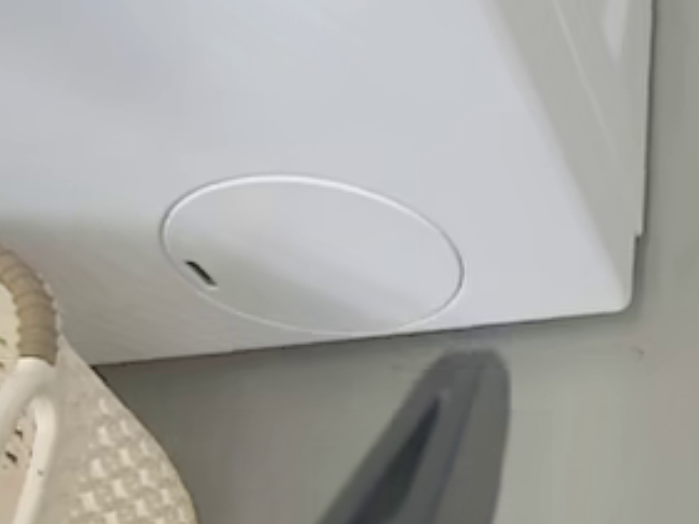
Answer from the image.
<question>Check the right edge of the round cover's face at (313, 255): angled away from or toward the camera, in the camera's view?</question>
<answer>toward</answer>
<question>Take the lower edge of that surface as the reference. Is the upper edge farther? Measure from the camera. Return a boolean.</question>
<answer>false</answer>
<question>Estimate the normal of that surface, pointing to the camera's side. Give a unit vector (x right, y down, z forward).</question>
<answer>x=-0.15, y=0.84, z=-0.52</answer>
